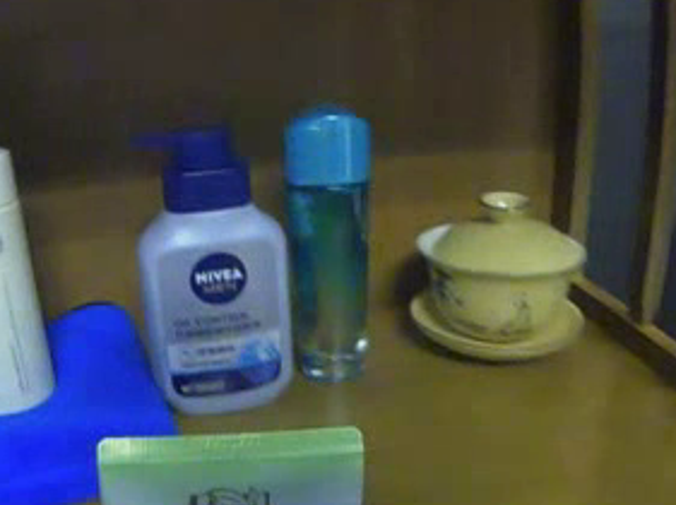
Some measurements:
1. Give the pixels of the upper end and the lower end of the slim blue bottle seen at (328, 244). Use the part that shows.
(320, 107) and (333, 381)
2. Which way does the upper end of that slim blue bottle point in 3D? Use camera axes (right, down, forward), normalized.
x=-0.03, y=-0.92, z=-0.39
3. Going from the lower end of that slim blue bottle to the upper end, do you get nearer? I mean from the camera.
yes
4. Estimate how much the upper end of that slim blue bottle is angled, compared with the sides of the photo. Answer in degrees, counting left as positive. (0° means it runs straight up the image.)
3
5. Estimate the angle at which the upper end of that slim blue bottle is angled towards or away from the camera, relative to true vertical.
towards the camera by 2 degrees
